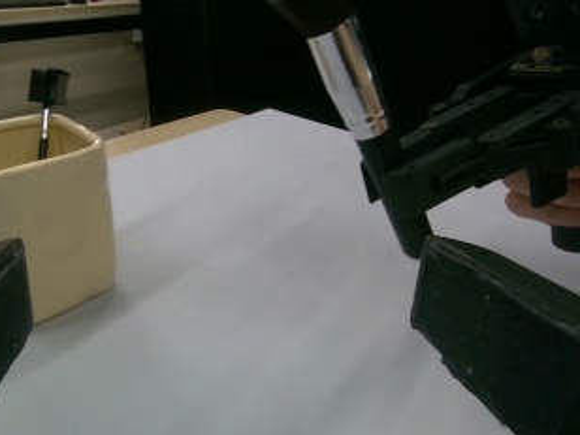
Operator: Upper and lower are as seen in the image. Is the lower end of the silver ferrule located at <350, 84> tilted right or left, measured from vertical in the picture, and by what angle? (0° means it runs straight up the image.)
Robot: right by 22 deg
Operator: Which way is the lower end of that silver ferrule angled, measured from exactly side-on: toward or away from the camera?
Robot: away
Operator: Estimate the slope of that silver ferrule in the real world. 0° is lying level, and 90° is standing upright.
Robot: 57 deg
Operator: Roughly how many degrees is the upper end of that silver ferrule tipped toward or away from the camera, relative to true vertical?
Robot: toward by 8 deg
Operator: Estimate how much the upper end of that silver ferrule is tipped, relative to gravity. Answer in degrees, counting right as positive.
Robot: -32
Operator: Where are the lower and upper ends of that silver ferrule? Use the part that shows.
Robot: <372, 137> and <328, 29>
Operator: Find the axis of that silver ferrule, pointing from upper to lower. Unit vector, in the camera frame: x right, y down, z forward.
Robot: (0.41, 0.77, 0.49)
